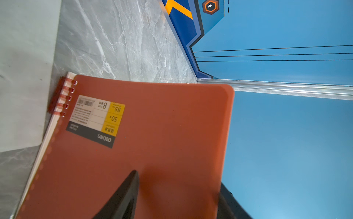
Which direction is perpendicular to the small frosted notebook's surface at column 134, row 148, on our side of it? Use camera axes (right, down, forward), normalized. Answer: [-0.33, -0.23, -0.91]
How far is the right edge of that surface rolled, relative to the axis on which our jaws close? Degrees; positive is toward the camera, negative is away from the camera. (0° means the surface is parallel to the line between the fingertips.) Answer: 21
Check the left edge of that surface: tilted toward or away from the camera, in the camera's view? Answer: away
